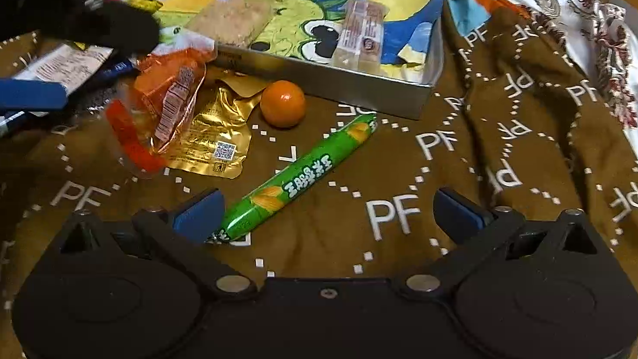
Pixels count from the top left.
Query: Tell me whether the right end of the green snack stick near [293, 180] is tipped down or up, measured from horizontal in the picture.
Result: up
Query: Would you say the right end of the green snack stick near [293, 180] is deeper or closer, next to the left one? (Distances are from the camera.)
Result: deeper
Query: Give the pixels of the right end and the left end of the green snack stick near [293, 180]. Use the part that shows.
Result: [376, 116] and [208, 241]
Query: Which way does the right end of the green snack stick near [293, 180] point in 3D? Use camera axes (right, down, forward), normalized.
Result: (0.70, -0.56, 0.45)
